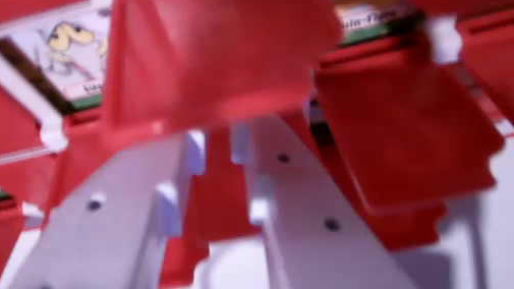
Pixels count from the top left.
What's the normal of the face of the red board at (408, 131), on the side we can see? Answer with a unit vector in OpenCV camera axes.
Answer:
(-0.10, -0.49, -0.86)
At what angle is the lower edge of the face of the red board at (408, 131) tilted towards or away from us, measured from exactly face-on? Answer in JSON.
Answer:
{"direction": "towards", "degrees": 33}
